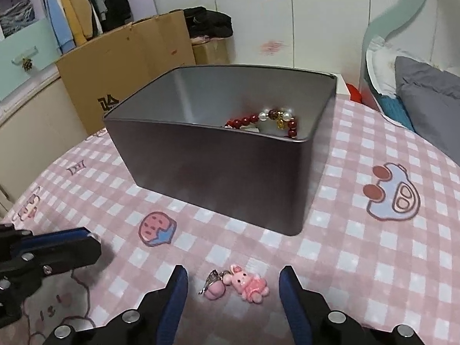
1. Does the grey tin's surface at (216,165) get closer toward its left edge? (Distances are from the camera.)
no
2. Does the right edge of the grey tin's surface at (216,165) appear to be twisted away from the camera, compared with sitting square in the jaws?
no
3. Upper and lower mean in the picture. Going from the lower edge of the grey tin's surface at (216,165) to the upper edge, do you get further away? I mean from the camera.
no
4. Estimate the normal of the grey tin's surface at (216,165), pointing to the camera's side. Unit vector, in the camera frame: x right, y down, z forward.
[-0.45, 0.64, -0.62]
